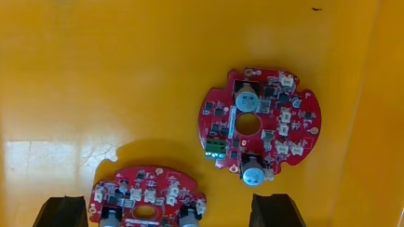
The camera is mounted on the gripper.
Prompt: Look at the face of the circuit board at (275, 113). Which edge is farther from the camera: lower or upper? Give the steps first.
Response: Normal (right, down, forward): [-0.03, 0.50, -0.87]
Result: the lower edge

